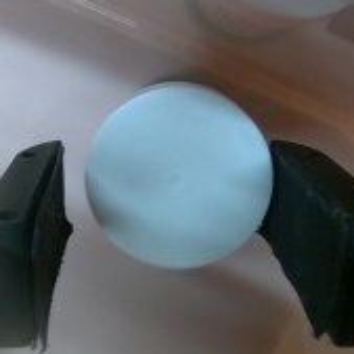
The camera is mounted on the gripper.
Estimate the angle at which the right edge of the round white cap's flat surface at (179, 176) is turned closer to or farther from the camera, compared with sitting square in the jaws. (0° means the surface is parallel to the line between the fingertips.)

1° closer to the camera

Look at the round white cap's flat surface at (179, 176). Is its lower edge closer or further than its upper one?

further

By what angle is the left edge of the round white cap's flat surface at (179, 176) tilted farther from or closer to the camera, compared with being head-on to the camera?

6° closer to the camera

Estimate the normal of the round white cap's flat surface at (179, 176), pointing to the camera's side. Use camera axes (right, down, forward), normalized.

(0.10, 0.17, -0.98)

